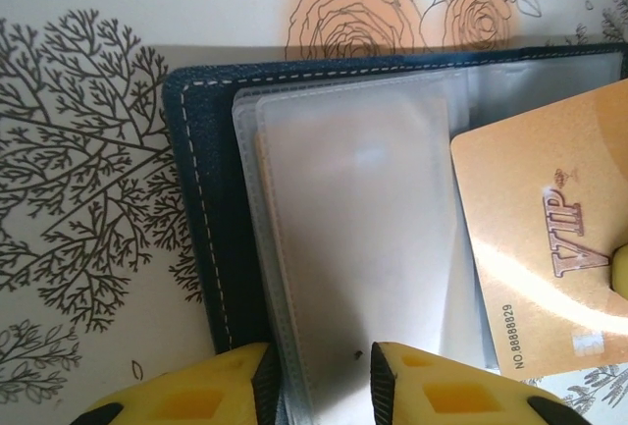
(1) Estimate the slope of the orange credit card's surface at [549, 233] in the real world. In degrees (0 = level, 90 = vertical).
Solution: 29 degrees.
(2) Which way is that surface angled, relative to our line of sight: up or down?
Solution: Down.
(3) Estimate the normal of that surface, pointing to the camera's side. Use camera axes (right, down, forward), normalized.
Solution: [-0.05, 0.27, -0.96]
